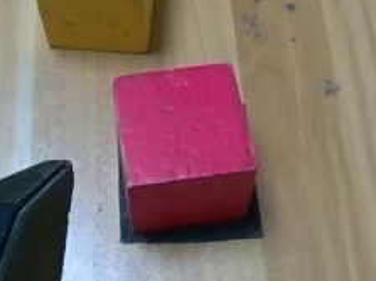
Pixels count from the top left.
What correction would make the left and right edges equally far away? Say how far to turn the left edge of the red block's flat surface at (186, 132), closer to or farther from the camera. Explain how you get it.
Normal (right, down, forward): x=0.06, y=-0.44, z=-0.89
Result: turn it 4 deg farther from the camera
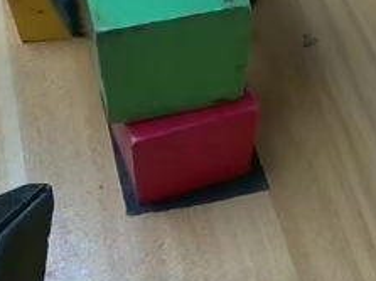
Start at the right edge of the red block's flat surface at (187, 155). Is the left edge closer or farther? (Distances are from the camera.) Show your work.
Normal (right, down, forward): x=0.31, y=0.79, z=-0.54
Result: closer
